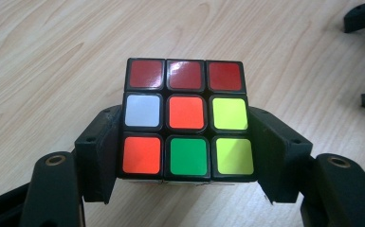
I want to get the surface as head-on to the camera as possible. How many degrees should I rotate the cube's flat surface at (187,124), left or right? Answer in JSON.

{"turn": "left", "degrees": 7}

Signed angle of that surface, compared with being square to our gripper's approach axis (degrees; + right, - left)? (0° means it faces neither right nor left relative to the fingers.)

1

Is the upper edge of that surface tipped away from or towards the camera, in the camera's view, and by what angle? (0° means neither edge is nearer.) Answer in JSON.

{"direction": "away", "degrees": 18}

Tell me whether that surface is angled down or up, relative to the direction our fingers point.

Up

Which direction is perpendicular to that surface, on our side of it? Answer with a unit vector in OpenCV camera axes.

(0.09, -0.35, -0.93)

